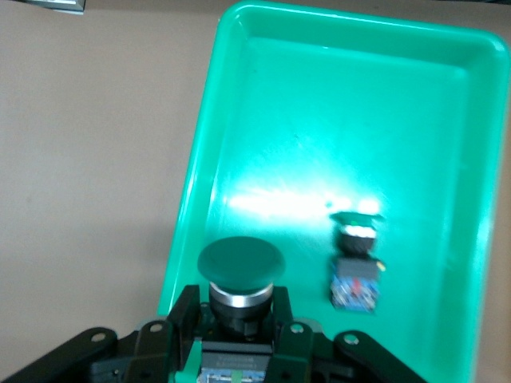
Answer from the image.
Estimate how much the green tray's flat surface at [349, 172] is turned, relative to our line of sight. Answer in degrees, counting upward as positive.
8
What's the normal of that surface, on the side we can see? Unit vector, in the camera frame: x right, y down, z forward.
[-0.07, -0.08, -0.99]
